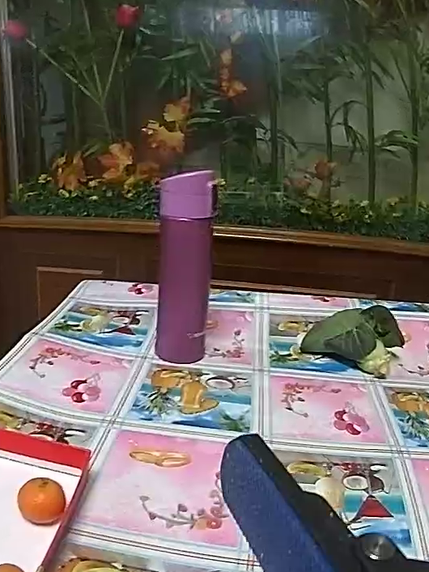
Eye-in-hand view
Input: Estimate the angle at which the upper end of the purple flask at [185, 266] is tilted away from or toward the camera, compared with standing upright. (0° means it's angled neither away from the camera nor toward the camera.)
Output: Toward by 2°
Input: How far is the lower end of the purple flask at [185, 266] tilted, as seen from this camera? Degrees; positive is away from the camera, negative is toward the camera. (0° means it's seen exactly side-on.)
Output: 18
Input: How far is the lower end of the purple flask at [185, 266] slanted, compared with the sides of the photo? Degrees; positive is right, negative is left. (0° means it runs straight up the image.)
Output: -4
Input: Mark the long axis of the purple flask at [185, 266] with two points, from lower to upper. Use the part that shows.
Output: [177, 363] and [189, 169]
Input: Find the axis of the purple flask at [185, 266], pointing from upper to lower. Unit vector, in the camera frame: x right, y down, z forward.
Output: (-0.09, 0.94, 0.32)
